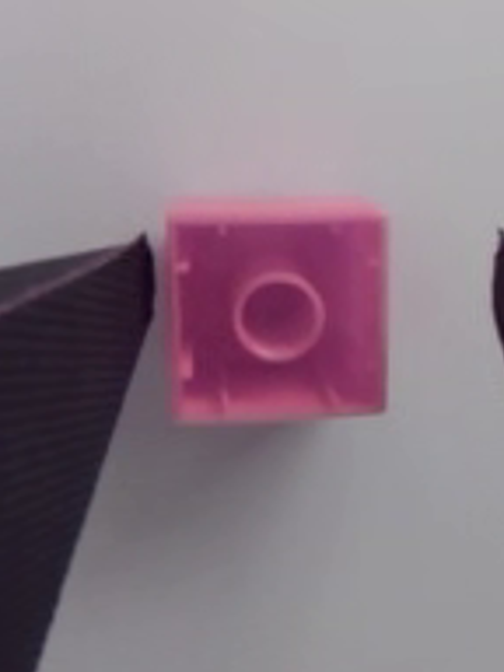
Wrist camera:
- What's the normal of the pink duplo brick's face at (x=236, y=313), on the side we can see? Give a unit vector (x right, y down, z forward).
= [0.05, 0.31, -0.95]
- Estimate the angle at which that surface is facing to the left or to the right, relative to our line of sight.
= right by 2°
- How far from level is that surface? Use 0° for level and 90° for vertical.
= 1°
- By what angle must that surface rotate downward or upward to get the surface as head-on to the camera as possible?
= turn it up by 16°
